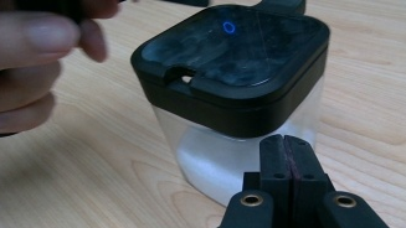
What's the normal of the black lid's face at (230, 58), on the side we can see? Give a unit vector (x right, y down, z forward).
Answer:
x=-0.16, y=-0.77, z=-0.62
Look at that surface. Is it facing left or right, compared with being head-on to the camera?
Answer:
Left
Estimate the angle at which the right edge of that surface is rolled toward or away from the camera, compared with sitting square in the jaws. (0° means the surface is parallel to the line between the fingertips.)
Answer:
2° toward
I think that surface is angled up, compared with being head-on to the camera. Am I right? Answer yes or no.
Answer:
Yes
